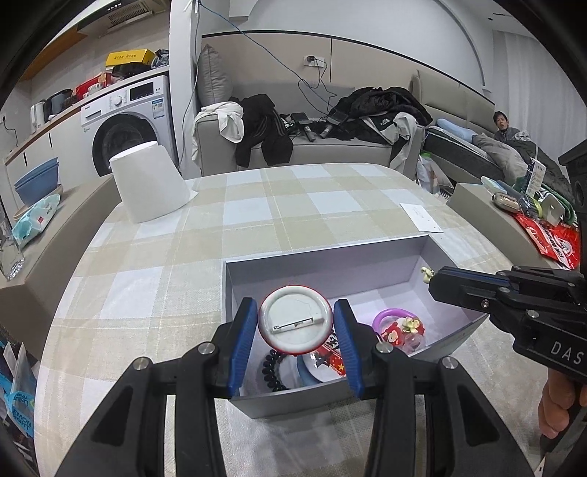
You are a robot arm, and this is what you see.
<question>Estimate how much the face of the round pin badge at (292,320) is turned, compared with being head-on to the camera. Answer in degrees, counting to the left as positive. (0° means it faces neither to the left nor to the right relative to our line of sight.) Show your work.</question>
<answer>Normal (right, down, forward): [0.02, -0.60, -0.80]
Result: -1</answer>
